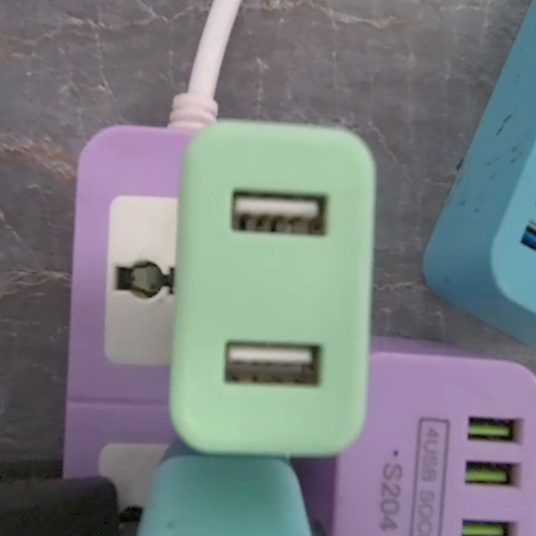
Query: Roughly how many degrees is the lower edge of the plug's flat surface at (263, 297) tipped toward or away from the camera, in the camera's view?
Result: 3 degrees away
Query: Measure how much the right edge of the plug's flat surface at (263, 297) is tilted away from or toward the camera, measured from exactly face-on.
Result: 9 degrees away
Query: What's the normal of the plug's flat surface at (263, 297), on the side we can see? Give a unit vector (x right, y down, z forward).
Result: (0.17, -0.01, -0.98)
